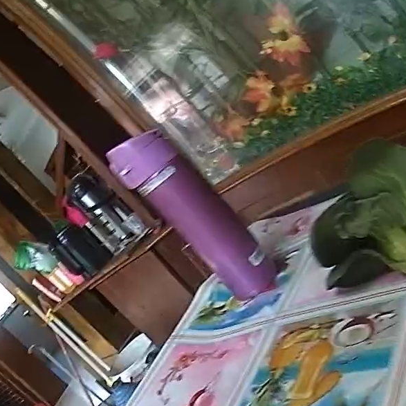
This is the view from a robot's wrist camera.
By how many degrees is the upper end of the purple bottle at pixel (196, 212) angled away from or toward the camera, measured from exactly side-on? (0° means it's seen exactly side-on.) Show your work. Ends: upper (124, 137); lower (266, 291)
Axis, lower to upper (right, down, forward): [-0.65, -0.75, -0.14]
Result: 9° toward
